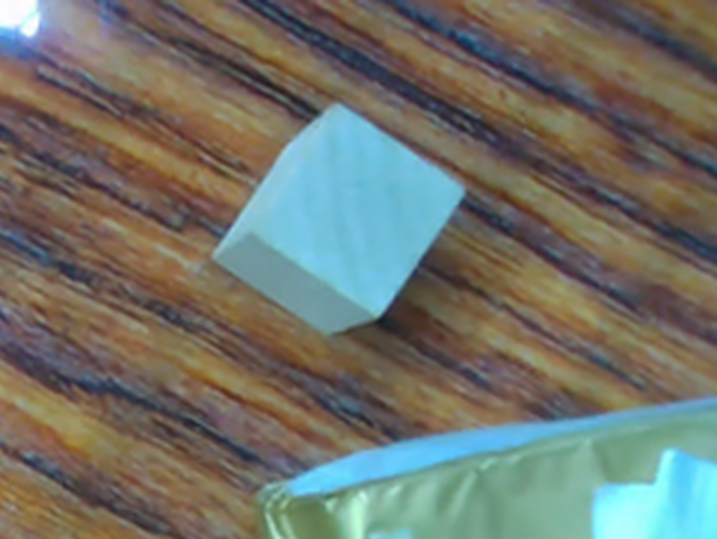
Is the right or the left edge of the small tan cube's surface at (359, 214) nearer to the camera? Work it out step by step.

Normal (right, down, forward): [0.35, -0.13, -0.93]
Result: Left

